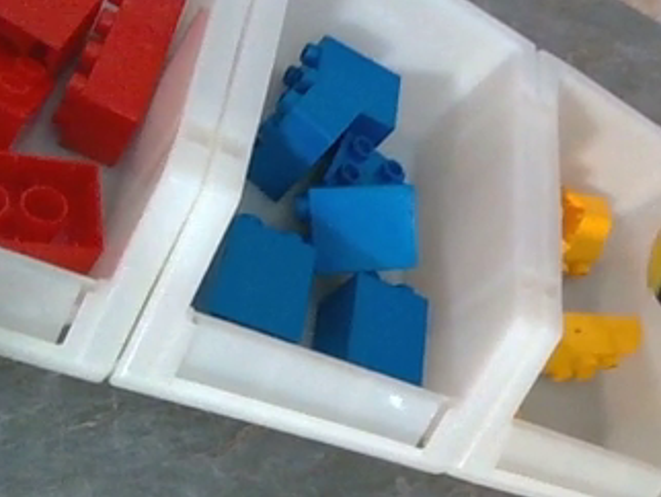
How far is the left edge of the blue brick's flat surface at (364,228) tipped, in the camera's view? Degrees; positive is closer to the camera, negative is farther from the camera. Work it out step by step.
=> Normal (right, down, forward): (0.10, 0.06, -0.99)
Result: 8
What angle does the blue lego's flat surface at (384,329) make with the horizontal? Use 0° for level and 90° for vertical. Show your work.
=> Normal (right, down, forward): (0.47, -0.43, -0.77)
Up: (0.48, -0.43, -0.77)
Result: 0 deg
